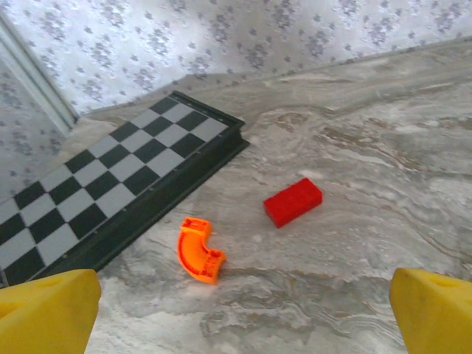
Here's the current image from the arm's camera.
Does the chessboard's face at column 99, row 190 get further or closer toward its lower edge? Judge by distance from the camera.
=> closer
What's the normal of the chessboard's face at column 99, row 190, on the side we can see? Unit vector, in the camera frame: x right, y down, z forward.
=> x=-0.20, y=-0.66, z=-0.73
